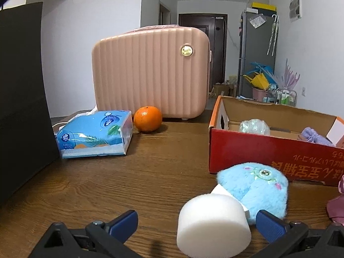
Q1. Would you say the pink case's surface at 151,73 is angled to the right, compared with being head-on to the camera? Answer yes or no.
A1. no

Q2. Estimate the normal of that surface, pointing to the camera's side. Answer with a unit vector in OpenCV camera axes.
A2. x=-0.20, y=0.37, z=-0.91

